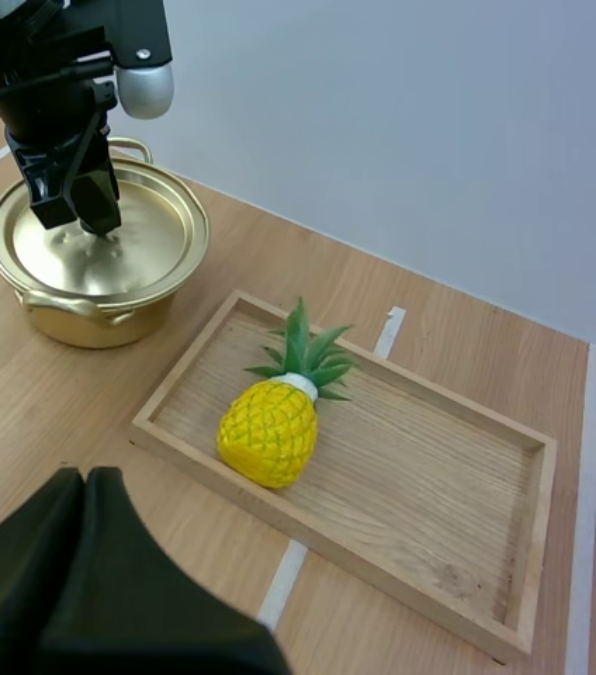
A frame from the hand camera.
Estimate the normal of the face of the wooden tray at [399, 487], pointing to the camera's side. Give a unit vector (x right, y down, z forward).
x=0.26, y=-0.63, z=-0.73
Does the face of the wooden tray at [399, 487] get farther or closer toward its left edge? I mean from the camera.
Closer.
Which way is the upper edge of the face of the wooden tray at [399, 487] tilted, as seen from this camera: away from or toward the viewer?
Away from the viewer.
